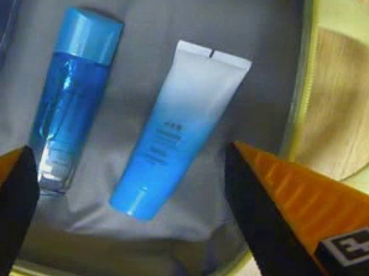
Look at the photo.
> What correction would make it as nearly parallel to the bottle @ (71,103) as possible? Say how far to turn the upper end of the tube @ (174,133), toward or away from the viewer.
Turn it 6 degrees toward the viewer.
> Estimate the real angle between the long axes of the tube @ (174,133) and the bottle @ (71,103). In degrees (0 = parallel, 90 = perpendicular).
10 degrees.
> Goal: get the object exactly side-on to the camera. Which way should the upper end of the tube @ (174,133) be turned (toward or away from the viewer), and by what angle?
Turn it 2 degrees away from the viewer.
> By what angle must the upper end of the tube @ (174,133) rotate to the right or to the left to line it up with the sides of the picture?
Turn it 27 degrees left.
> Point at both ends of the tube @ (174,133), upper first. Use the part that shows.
(215,49) and (129,215)
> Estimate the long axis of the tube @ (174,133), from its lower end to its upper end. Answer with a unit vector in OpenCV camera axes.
[0.39, -0.92, -0.03]
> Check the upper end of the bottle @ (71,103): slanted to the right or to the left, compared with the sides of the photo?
Right.
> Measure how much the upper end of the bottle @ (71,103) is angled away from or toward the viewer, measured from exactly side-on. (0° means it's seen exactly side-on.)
7 degrees toward.
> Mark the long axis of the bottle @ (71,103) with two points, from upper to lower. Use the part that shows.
(100,13) and (42,193)
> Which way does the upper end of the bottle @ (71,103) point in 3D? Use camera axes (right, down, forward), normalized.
[0.26, -0.96, -0.14]
